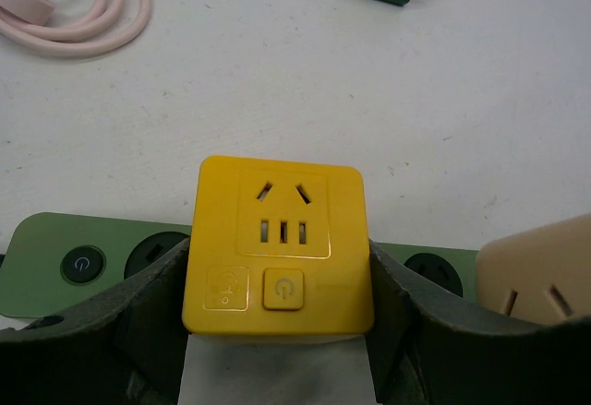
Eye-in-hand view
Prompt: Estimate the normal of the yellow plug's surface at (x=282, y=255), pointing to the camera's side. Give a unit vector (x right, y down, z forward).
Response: x=0.18, y=-0.39, z=-0.91

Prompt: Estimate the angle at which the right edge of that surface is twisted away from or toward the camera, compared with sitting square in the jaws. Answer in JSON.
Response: {"direction": "away", "degrees": 10}

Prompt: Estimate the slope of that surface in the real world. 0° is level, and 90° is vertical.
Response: 3 degrees

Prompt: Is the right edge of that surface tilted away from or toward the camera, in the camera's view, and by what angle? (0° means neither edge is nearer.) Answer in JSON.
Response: {"direction": "away", "degrees": 9}

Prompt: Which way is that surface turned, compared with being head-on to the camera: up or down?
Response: up

